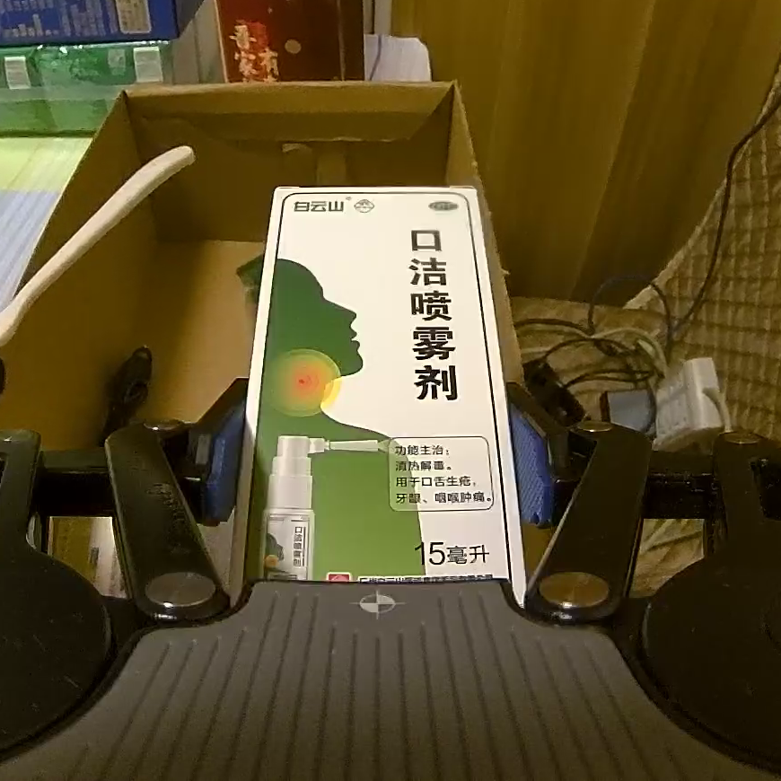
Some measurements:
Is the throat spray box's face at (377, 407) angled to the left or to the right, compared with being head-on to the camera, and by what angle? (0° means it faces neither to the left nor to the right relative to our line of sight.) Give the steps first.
Normal (right, down, forward): [0.03, -0.50, -0.87]
Result: 1° right
